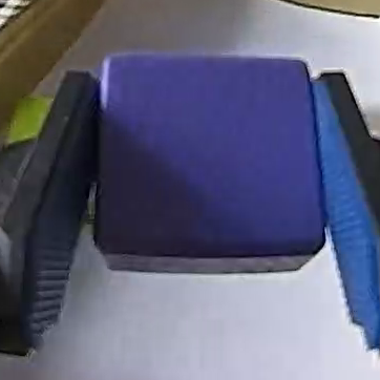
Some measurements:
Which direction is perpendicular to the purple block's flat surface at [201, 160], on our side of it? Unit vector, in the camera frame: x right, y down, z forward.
x=0.01, y=-0.21, z=-0.98
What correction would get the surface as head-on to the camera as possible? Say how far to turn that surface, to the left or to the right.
turn it 2 degrees to the left
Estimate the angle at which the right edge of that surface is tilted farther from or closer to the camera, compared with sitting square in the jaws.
1 degree farther from the camera
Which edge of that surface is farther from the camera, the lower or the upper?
the upper edge
